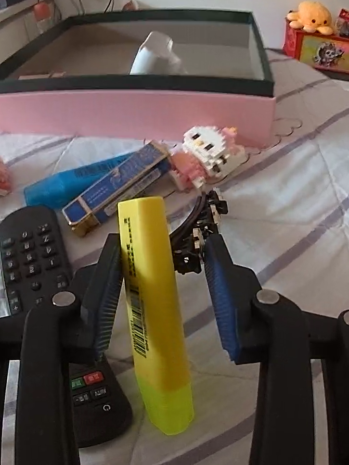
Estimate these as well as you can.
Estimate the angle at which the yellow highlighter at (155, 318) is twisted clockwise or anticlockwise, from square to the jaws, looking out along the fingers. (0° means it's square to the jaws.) 9° anticlockwise
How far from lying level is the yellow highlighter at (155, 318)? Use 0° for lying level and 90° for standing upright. 34°
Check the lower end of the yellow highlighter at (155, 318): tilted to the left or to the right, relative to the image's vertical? to the right
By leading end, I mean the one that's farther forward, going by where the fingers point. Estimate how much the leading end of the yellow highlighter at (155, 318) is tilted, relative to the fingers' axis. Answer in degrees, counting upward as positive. 62
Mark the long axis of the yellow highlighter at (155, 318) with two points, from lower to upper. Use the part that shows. (175, 434) and (138, 198)
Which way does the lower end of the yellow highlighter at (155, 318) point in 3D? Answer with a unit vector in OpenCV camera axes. (0.14, 0.99, -0.02)
